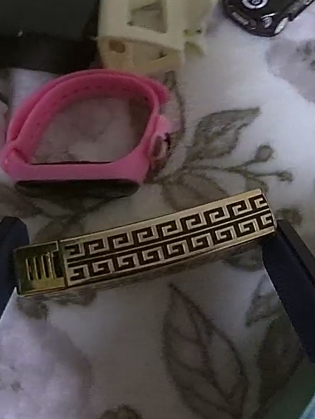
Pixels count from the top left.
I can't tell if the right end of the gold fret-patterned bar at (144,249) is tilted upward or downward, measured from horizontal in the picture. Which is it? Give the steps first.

Ends: right (272,210); left (14,276)
Result: up

